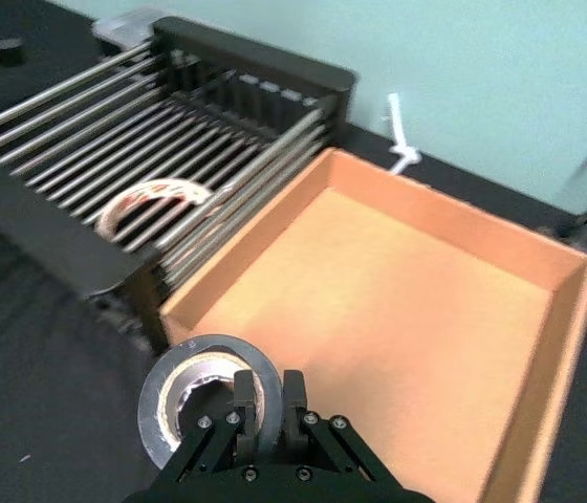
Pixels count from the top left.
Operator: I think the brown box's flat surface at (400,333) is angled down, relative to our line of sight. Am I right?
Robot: No
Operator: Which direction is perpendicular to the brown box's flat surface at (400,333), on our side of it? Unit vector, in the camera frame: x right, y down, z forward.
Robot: x=0.05, y=-0.64, z=-0.76
